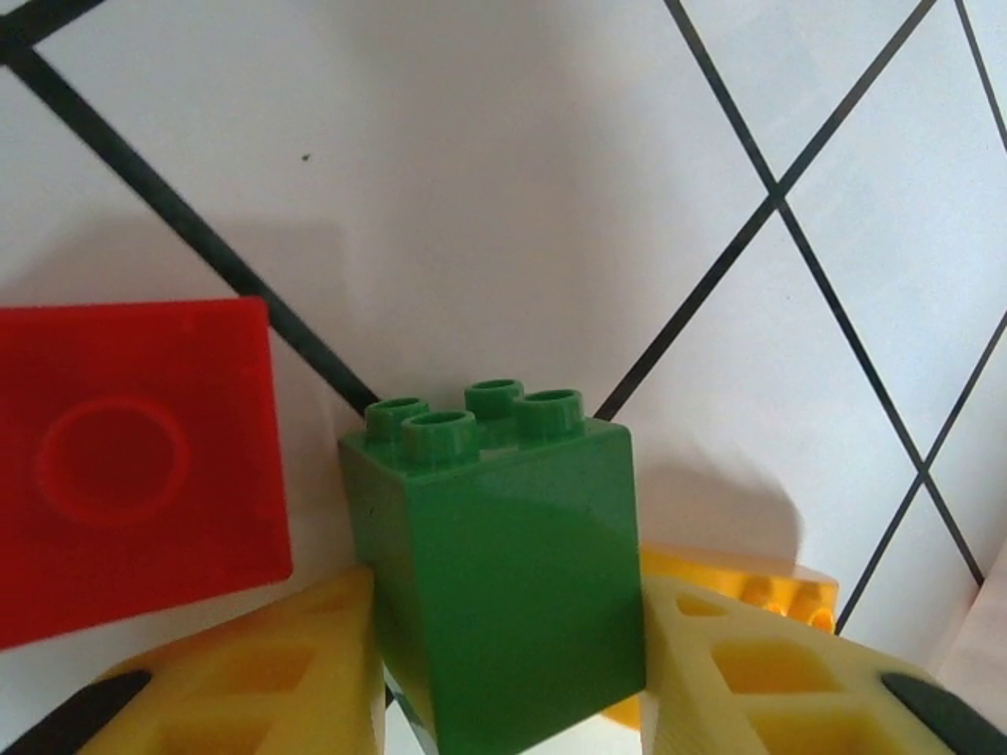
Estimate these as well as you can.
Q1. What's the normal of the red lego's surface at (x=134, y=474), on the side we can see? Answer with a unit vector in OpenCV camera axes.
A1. x=0.49, y=0.06, z=-0.87

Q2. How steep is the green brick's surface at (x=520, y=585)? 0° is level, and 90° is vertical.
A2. 5°.

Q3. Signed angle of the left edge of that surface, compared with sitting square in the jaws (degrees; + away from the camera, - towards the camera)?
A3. -24

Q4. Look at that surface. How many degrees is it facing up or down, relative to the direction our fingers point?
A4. Up by 24°.

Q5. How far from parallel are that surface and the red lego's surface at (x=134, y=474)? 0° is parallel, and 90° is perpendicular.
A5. 5°.

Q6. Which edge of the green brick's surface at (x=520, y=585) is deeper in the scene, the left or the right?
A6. The right edge.

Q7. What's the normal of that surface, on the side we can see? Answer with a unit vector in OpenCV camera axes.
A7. x=0.41, y=0.03, z=-0.91

